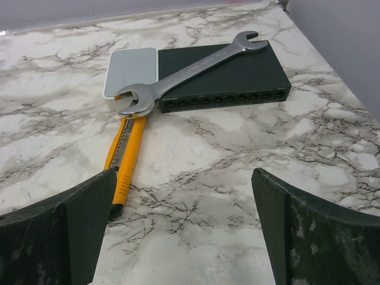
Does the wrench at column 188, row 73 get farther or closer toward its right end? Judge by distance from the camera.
farther
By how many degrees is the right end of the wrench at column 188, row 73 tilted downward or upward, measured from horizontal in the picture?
upward by 29 degrees
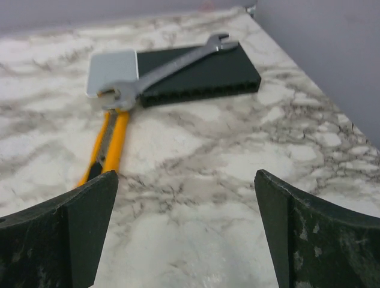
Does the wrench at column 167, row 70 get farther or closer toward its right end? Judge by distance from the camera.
farther
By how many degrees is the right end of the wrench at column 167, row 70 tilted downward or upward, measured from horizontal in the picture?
upward by 29 degrees
